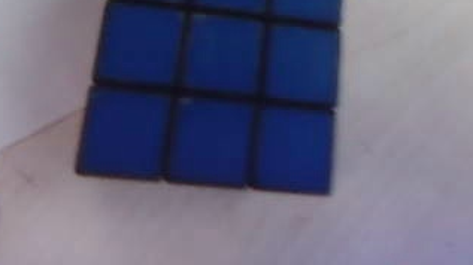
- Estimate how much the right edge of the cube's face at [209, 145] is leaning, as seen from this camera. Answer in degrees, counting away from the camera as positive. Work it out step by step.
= Normal (right, down, forward): [0.11, 0.04, -0.99]
Result: 4
